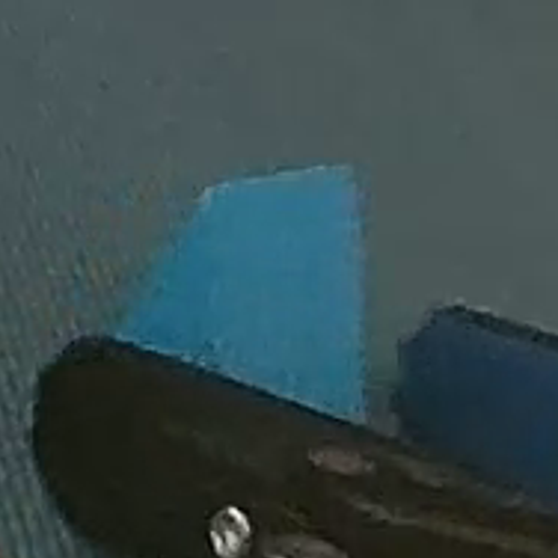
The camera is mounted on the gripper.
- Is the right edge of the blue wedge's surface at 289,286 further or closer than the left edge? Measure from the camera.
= further
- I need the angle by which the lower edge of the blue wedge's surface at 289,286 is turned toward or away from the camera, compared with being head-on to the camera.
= toward the camera by 2°
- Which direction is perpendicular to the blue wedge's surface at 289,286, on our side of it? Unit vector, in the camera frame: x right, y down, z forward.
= (0.68, -0.04, -0.73)
